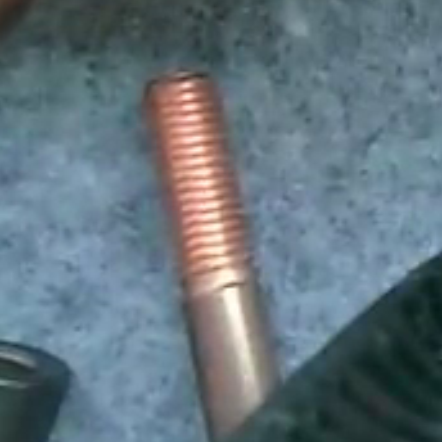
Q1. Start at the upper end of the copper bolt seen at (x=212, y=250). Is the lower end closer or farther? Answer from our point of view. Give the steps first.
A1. Ends: lower (x=246, y=431); upper (x=179, y=74)
Axis, upper to lower (right, down, forward): [0.20, 0.96, -0.19]
Result: closer

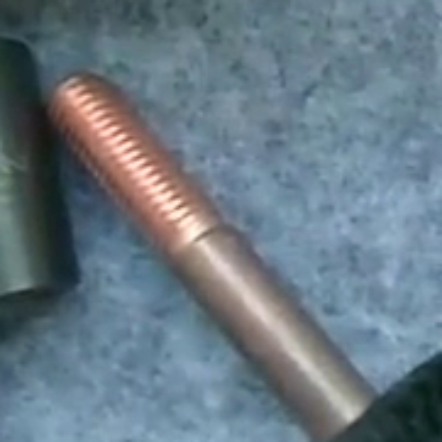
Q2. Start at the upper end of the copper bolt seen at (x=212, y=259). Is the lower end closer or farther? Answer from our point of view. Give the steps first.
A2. Ends: lower (x=349, y=424); upper (x=64, y=82)
Axis, upper to lower (right, down, forward): [0.58, 0.75, -0.31]
Result: closer

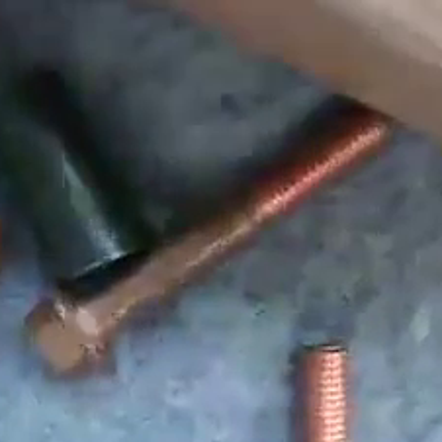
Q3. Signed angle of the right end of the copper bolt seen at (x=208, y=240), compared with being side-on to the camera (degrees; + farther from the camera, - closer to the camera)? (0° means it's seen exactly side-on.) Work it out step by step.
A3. Ends: right (x=386, y=114); left (x=42, y=357)
Axis, left to right (right, down, forward): [0.82, -0.56, 0.14]
Result: 7

